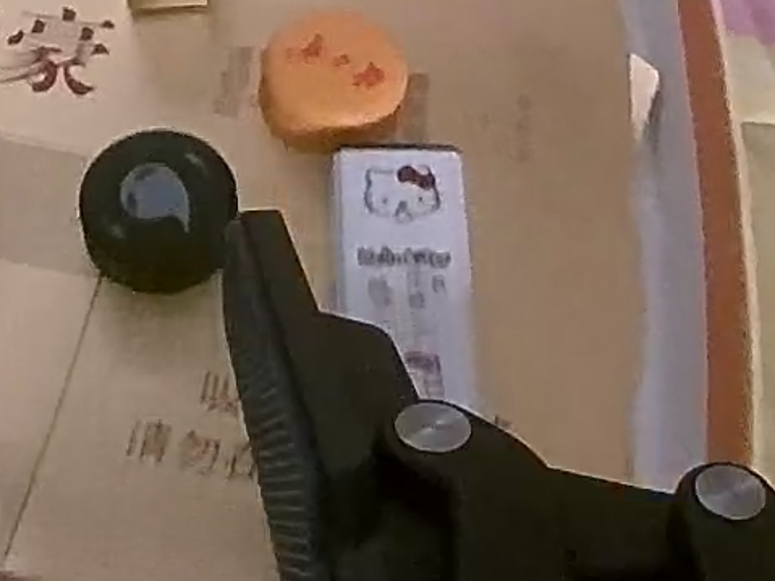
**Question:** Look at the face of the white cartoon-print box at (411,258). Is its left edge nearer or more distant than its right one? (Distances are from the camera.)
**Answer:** Nearer

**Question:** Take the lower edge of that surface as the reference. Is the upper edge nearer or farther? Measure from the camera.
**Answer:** Farther

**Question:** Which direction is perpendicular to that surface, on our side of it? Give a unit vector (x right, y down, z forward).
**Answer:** x=0.16, y=-0.43, z=-0.89

